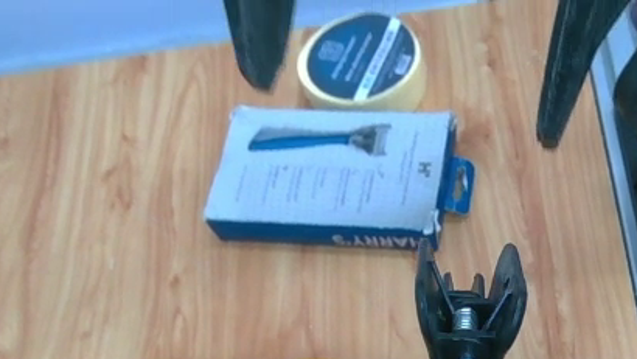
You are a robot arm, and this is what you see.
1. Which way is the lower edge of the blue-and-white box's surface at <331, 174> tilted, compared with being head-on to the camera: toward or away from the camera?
Toward
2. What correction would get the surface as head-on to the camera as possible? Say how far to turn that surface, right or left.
Turn it 19 degrees right
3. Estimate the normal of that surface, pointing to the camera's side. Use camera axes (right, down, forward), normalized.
[-0.27, -0.58, -0.77]
